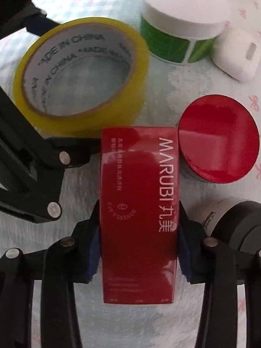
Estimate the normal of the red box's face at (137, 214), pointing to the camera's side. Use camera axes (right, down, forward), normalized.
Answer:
(-0.10, -0.08, -0.99)
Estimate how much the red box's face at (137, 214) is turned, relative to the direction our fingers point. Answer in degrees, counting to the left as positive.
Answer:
5
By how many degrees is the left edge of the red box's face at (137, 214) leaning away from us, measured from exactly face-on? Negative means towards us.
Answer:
4
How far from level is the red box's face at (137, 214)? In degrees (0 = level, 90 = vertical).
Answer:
3 degrees.
